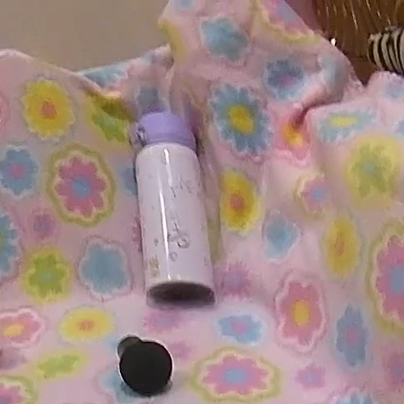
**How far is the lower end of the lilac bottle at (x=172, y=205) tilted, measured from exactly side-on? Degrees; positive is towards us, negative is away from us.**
29

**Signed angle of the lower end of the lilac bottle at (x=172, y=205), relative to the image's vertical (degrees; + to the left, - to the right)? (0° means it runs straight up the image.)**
-3

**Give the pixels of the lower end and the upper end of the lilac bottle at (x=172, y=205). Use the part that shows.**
(x=174, y=300) and (x=166, y=111)

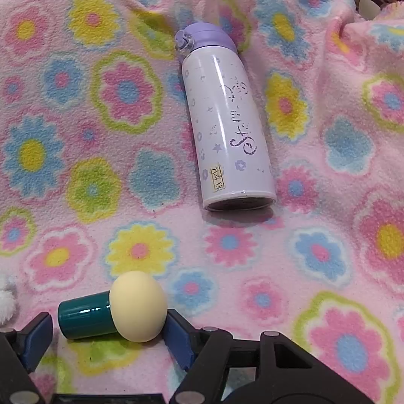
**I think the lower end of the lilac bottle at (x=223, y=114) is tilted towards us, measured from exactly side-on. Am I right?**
yes

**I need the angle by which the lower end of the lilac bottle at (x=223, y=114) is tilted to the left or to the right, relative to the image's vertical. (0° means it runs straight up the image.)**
11 deg right

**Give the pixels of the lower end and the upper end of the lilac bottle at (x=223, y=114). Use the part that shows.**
(x=235, y=210) and (x=199, y=22)

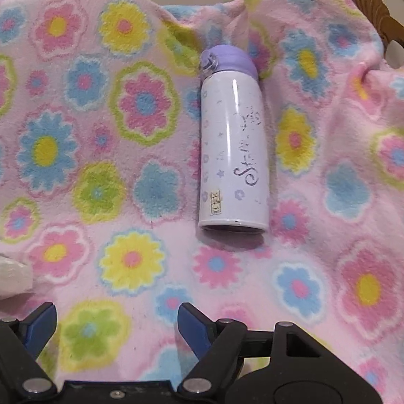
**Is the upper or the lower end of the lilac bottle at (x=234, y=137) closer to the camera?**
lower

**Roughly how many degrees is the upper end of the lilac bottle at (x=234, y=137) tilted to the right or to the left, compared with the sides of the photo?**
2 deg left

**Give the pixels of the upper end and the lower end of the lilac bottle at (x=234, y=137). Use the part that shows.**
(x=226, y=44) and (x=232, y=230)

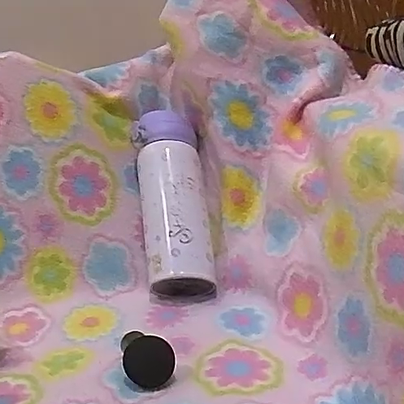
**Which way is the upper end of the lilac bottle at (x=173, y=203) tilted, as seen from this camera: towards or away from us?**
away

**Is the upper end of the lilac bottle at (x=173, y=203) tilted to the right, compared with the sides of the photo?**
no

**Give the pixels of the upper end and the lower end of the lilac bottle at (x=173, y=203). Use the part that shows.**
(x=156, y=110) and (x=186, y=298)

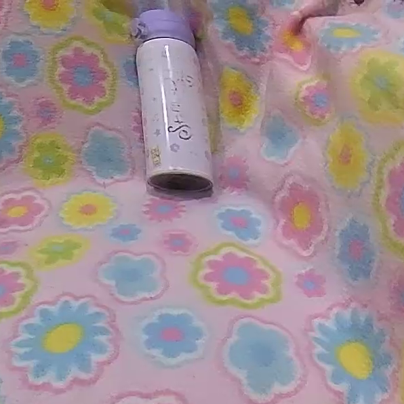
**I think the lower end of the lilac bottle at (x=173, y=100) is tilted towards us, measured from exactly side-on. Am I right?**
yes

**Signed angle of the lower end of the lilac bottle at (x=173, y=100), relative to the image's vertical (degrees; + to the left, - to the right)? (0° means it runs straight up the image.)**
-7

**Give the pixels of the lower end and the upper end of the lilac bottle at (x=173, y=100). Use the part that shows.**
(x=180, y=195) and (x=159, y=7)

